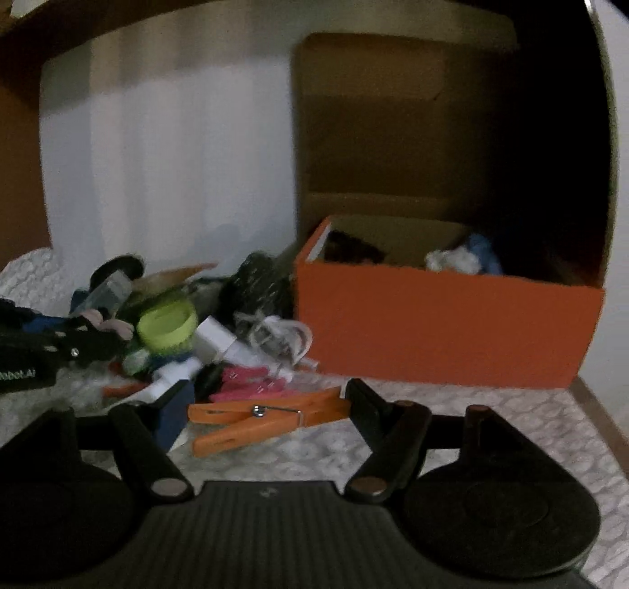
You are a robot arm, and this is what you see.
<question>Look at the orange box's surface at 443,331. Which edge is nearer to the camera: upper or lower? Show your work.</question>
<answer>Normal (right, down, forward): (-0.18, 0.39, -0.90)
Result: Upper</answer>
